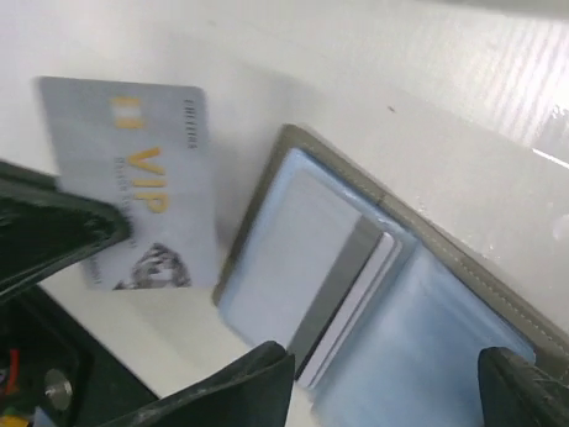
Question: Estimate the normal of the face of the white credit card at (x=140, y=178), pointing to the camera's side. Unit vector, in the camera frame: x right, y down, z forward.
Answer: x=0.09, y=0.40, z=-0.91

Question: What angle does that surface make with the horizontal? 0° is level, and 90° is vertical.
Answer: 50 deg

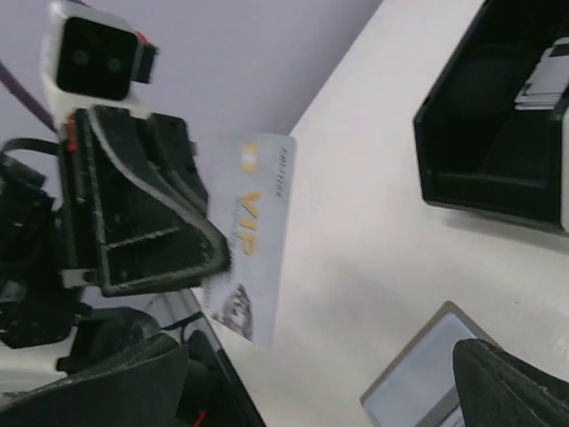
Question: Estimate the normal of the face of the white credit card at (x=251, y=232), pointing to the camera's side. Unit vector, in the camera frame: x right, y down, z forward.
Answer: x=-0.75, y=-0.04, z=-0.66

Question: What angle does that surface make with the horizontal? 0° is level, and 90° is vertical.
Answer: 30 deg

